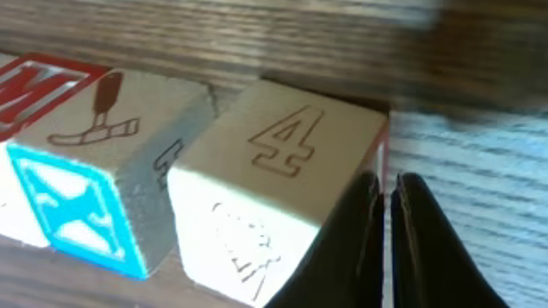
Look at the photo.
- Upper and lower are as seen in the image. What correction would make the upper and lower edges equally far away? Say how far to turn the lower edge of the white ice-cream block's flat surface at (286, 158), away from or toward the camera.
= Turn it 46° away from the camera.
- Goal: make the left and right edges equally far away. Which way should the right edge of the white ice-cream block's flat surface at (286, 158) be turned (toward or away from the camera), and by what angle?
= Turn it 7° away from the camera.
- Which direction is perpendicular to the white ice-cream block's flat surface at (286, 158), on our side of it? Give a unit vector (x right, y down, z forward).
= (-0.10, -0.72, -0.69)
